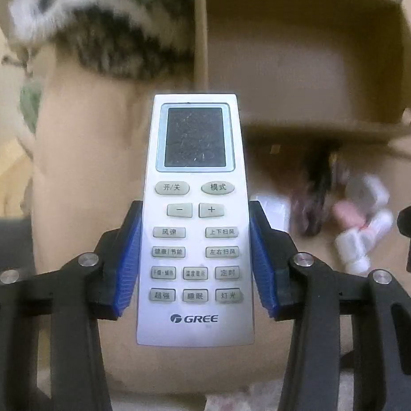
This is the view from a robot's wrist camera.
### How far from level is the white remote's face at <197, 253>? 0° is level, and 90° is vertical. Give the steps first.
Normal (right, down, forward): (0.07, -0.29, -0.95)
Up: (0.09, -0.28, -0.96)
Result: 1°

